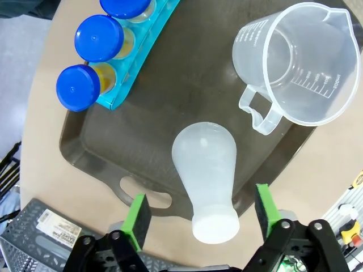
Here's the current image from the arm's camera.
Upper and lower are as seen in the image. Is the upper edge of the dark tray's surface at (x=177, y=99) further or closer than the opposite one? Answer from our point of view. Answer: closer
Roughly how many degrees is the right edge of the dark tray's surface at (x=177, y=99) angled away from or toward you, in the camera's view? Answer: toward me by 3°
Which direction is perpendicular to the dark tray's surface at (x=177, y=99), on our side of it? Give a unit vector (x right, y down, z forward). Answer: [-0.02, 0.42, -0.91]
